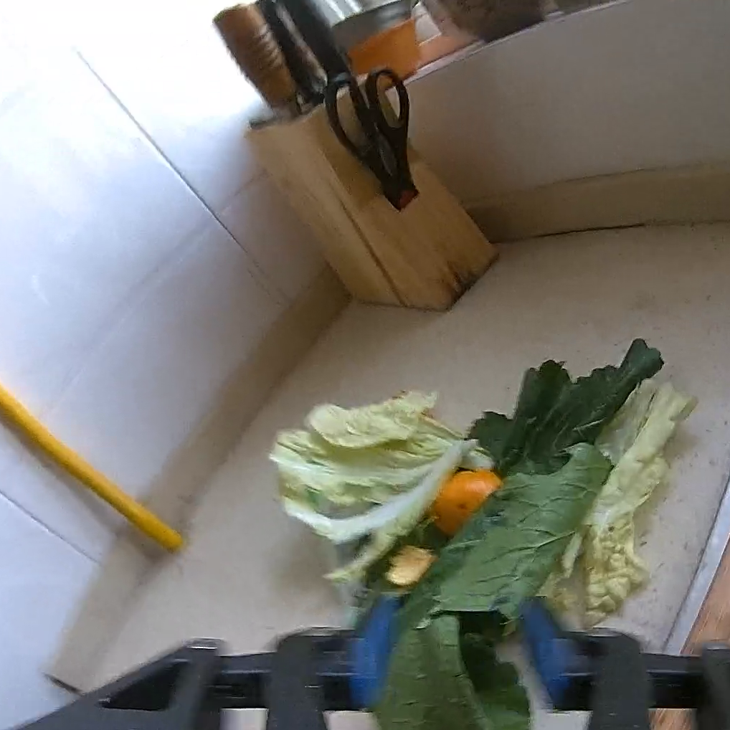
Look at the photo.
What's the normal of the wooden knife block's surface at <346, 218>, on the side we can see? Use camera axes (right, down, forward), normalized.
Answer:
[-0.64, 0.72, -0.26]
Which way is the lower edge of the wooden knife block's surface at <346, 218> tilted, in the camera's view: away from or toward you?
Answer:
Away from me
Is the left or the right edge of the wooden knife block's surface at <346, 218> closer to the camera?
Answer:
The right edge
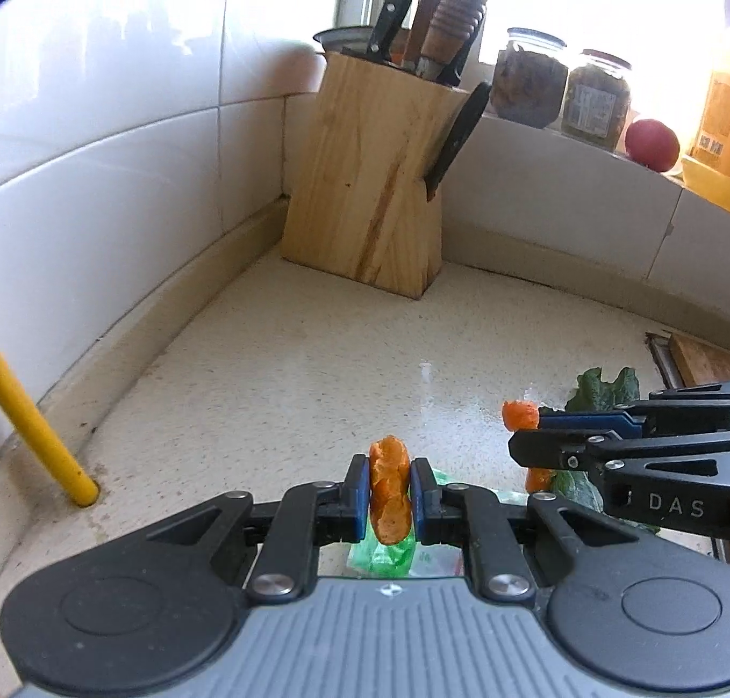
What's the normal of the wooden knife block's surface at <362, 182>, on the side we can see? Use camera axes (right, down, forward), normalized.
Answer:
[-0.43, 0.55, -0.71]
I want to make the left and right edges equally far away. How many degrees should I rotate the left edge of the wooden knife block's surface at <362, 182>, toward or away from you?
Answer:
Turn it toward me by 27 degrees
